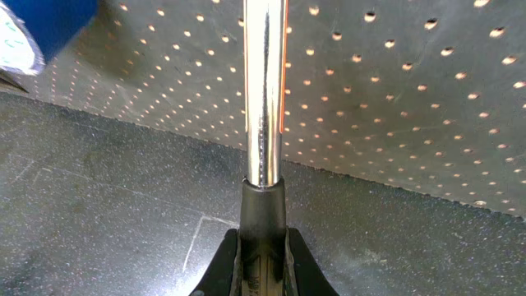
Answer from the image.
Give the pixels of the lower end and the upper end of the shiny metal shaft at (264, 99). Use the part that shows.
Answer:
(263, 187) and (264, 0)
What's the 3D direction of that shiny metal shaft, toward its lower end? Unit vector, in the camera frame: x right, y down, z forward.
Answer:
x=0.00, y=0.91, z=0.43
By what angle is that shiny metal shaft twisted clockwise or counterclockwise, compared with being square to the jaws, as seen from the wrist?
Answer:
CCW by 1°
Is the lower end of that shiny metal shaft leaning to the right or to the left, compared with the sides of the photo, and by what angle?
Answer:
0°
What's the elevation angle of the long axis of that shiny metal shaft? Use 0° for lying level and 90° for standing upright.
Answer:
44°
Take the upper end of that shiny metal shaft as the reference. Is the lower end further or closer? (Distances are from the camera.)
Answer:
further
